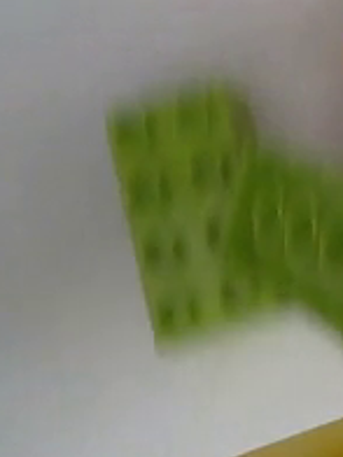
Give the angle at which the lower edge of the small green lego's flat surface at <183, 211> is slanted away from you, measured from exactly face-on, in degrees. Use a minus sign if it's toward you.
-4
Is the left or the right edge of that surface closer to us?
Right
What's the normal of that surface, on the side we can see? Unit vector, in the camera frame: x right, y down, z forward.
x=-0.37, y=-0.05, z=-0.93
